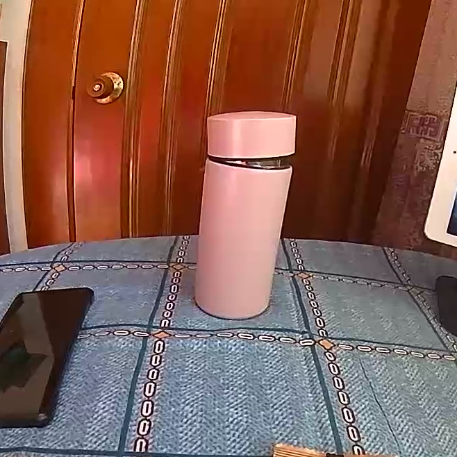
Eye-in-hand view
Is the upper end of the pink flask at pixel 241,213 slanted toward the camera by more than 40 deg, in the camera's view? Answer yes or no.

No

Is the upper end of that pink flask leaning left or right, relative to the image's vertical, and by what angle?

4 deg right

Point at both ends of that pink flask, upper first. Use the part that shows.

249,109 and 236,320

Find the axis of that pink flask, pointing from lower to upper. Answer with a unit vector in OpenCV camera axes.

[0.03, -0.94, -0.33]

